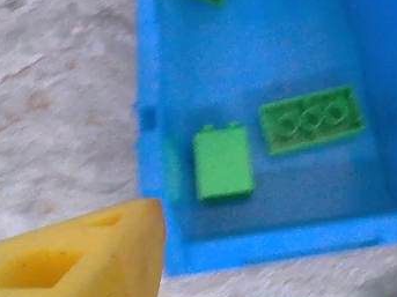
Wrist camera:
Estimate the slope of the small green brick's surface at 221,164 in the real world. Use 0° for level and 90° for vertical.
1°
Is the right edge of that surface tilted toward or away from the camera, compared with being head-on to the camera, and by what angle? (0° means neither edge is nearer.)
toward by 3°
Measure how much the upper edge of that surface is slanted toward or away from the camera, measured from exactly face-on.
away by 9°
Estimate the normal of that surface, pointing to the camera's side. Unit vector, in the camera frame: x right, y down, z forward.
(-0.10, -0.20, -0.97)
